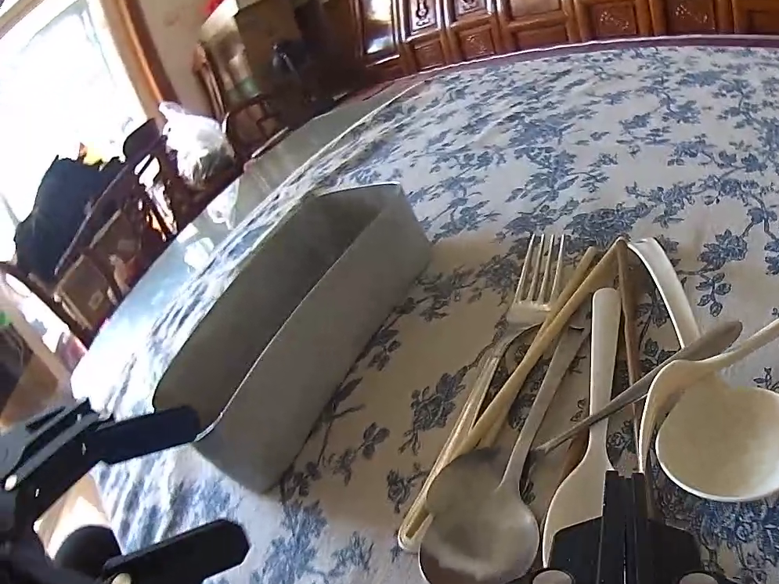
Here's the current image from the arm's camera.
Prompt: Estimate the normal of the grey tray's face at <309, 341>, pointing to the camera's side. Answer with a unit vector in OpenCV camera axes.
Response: x=0.69, y=0.07, z=-0.72

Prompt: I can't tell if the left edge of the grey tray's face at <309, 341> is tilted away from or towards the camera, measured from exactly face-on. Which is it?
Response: towards the camera

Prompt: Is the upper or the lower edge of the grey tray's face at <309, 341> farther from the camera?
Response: the lower edge

